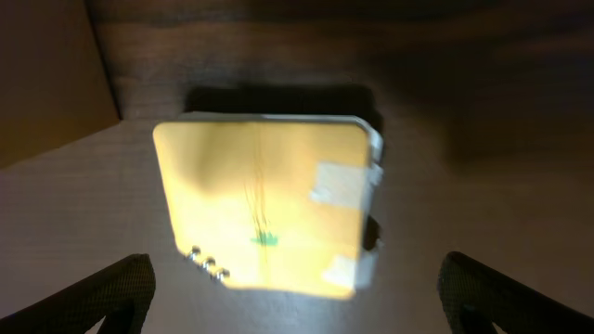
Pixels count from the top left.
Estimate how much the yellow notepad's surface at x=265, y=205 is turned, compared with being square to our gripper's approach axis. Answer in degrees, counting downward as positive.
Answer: -3
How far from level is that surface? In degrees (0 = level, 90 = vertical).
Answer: 1°.
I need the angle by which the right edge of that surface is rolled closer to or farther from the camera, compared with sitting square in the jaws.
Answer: 6° closer to the camera.
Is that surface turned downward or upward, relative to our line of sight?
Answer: Downward.
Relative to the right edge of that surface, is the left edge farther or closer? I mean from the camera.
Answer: Farther.
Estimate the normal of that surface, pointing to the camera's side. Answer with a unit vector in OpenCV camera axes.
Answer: (-0.10, 0.37, -0.92)
